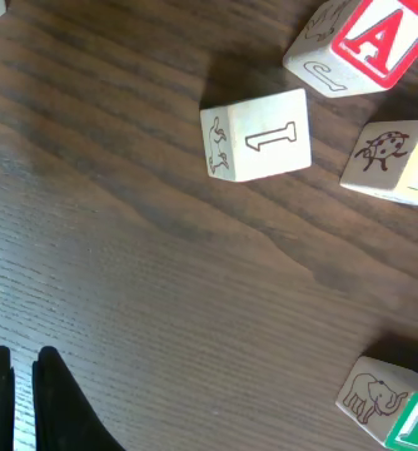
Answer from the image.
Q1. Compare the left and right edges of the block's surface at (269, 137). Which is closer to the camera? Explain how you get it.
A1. Normal (right, down, forward): (0.34, 0.22, -0.91)
Result: left

